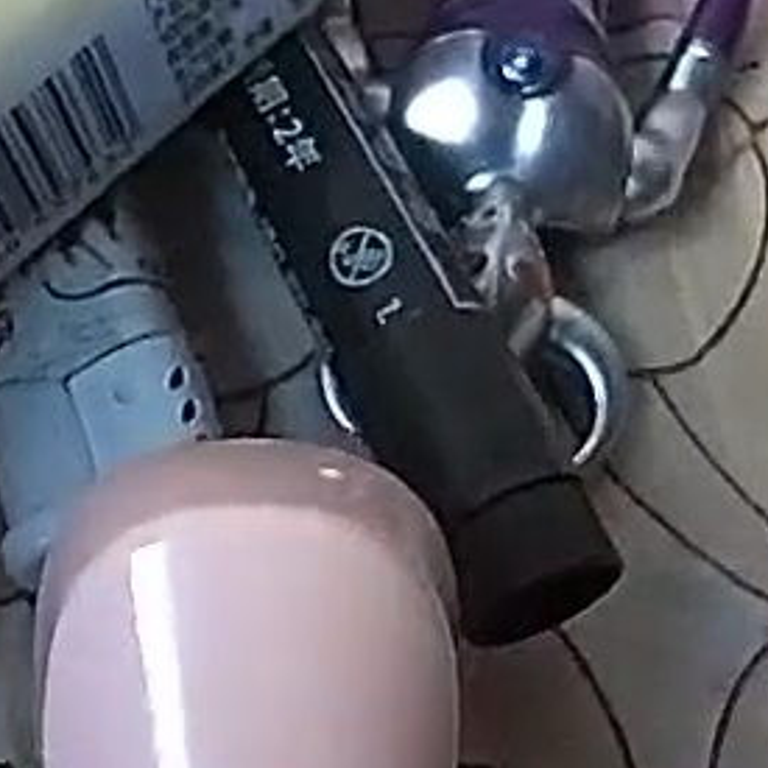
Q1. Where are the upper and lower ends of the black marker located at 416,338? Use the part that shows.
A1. 257,58 and 570,620

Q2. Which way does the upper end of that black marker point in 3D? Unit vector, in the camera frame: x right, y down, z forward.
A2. x=-0.43, y=-0.80, z=0.43

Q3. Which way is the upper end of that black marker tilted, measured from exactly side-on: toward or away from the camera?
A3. Away from the camera

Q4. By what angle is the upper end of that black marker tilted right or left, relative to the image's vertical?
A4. Left by 29 degrees

